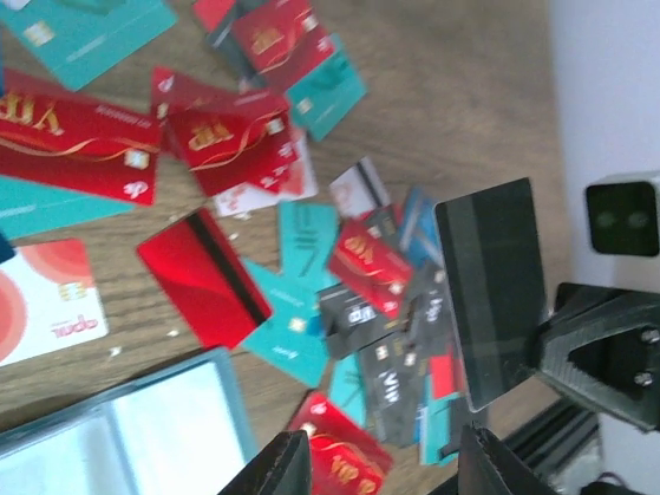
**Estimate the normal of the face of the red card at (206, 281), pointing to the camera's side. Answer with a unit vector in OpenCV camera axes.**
[0.62, -0.10, -0.77]

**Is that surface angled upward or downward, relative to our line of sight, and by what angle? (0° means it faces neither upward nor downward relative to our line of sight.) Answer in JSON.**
{"direction": "up", "degrees": 3}

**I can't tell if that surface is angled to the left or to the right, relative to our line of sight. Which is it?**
right

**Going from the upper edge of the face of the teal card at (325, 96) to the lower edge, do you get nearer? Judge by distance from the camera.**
yes

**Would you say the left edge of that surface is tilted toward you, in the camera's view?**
yes

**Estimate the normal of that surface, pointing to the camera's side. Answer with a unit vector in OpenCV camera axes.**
[0.67, -0.11, -0.74]

